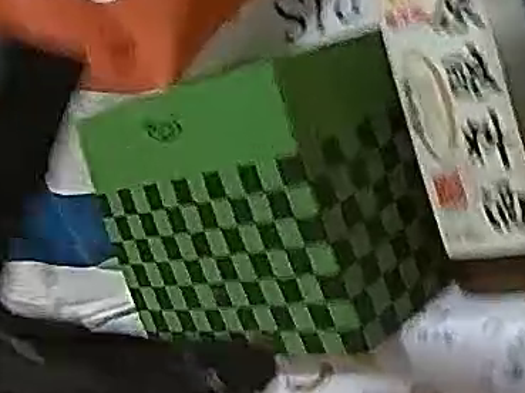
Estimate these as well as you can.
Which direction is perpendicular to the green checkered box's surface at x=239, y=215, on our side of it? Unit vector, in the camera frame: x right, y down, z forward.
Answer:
[-0.66, 0.34, -0.67]
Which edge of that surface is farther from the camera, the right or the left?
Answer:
The left edge.
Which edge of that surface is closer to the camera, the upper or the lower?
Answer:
The upper edge.
